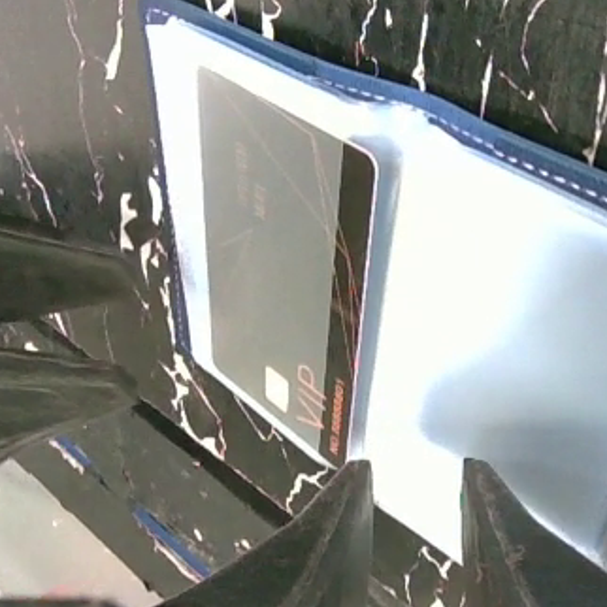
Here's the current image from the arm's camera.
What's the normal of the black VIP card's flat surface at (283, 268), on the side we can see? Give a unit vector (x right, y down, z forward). [-0.75, 0.36, -0.55]
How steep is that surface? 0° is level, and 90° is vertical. 3 degrees
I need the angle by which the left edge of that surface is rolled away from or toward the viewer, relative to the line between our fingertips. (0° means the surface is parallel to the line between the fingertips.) 41 degrees away from the viewer
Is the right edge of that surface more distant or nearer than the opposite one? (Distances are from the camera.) nearer
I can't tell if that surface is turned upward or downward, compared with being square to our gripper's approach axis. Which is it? upward
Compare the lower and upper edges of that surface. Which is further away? the lower edge
